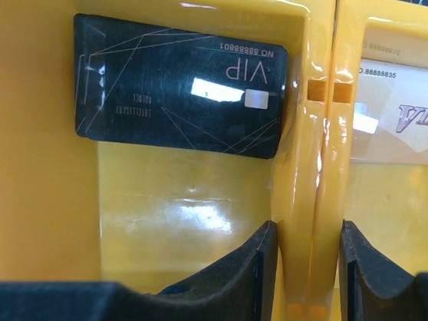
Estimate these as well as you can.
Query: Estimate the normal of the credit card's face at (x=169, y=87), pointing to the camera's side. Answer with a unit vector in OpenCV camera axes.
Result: [-0.15, 0.24, -0.96]
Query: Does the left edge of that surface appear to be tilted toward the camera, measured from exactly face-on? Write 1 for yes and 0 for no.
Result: 0
